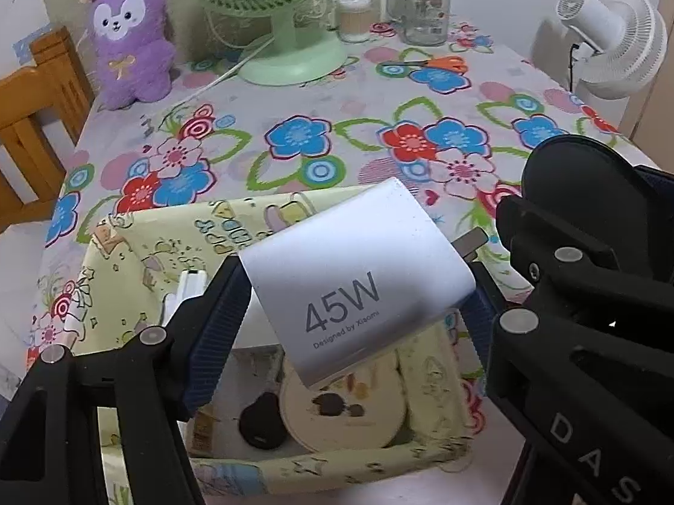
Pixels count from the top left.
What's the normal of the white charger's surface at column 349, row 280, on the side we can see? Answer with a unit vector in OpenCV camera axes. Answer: (-0.04, -0.38, -0.92)
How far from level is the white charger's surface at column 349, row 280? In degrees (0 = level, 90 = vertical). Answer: 12 degrees.
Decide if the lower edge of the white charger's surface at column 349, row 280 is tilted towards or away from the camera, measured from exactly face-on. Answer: Towards the camera.
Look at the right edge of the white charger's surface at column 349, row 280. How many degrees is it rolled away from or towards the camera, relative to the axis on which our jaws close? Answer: 1 degree towards the camera.
